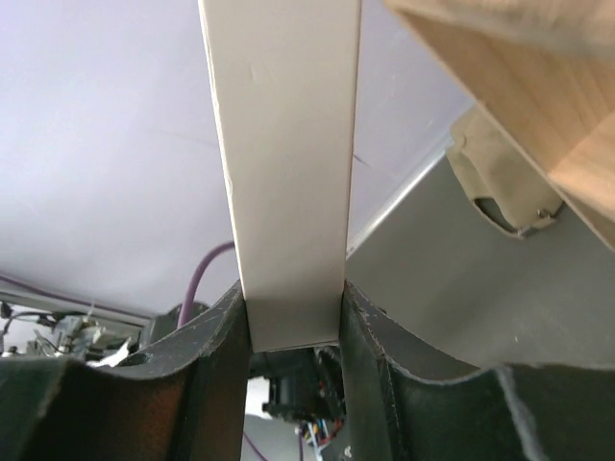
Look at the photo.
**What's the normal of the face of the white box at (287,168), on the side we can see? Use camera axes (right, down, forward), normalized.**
[0.17, 0.55, -0.82]

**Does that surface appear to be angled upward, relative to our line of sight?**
no

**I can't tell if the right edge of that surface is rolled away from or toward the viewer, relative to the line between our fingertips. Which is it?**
away from the viewer

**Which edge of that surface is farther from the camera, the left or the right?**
the right edge

